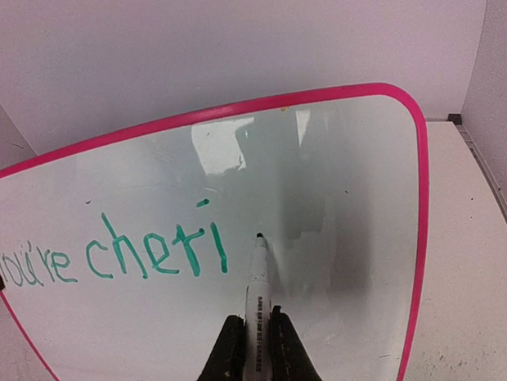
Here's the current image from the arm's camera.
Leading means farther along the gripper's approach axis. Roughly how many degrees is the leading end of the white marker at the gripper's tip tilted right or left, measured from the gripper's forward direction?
1° right.
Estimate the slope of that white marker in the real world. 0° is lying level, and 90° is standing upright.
29°.
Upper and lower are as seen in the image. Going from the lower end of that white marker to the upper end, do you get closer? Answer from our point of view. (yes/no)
No.
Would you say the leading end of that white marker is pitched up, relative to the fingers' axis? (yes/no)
No.
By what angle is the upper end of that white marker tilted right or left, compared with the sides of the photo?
2° right.
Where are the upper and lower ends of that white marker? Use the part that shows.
(260, 233) and (256, 380)
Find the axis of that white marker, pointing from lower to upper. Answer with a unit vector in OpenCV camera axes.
x=0.03, y=-0.33, z=0.94
